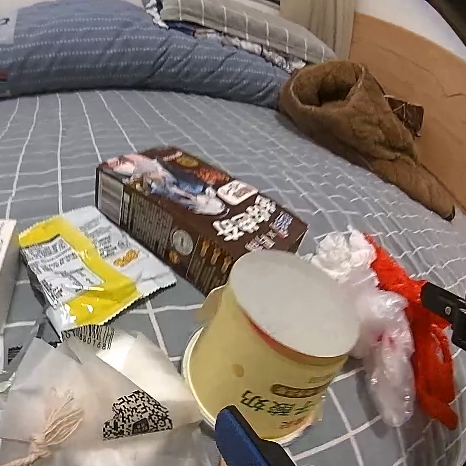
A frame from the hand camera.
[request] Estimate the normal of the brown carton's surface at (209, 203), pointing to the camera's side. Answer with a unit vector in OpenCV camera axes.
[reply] [0.30, -0.75, -0.59]
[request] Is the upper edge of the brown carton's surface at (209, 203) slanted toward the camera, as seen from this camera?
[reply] no
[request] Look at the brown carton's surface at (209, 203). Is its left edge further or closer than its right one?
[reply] closer
